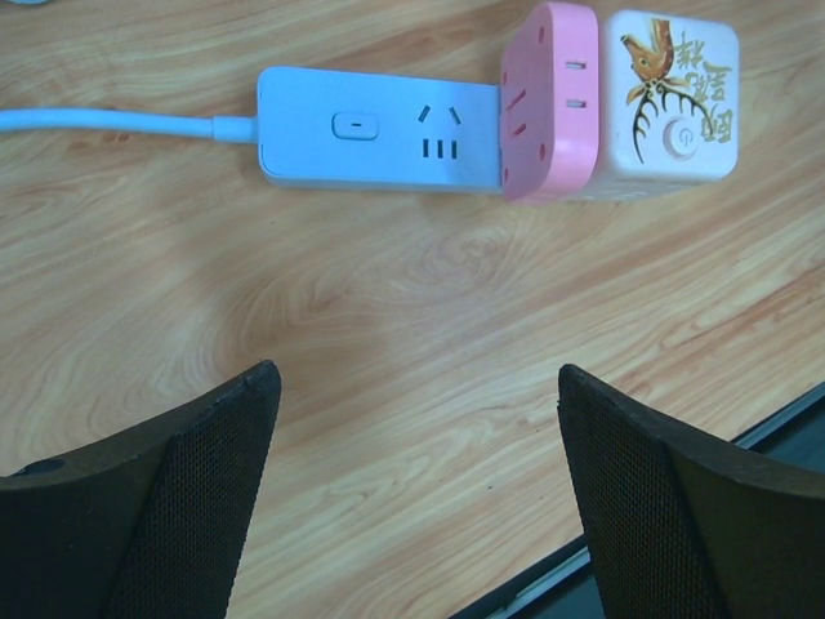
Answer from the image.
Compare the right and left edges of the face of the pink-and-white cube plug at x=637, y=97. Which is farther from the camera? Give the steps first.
Normal (right, down, forward): (0.21, 0.04, -0.98)
Result: right
